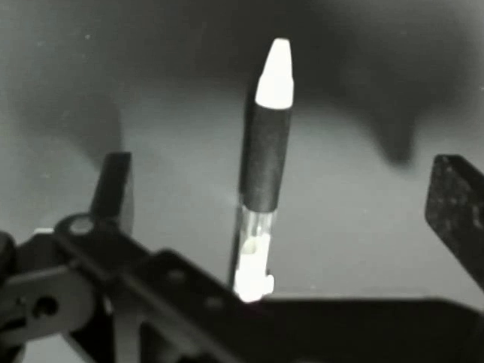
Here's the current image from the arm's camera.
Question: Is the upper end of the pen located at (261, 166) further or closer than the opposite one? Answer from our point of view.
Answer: closer

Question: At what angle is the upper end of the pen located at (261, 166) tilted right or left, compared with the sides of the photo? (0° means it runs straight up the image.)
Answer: right by 7°

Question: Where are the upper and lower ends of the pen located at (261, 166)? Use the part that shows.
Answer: (277, 38) and (245, 301)

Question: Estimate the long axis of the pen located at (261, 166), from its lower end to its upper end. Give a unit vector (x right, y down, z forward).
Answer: x=0.10, y=-0.85, z=-0.51

